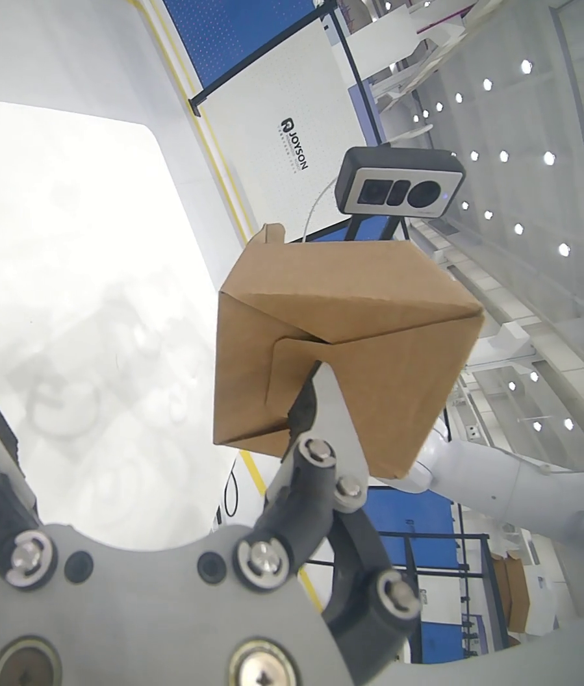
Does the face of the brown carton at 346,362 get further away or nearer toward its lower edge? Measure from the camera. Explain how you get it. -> Normal (right, down, forward): (-0.03, 0.48, -0.88)
Result: further away
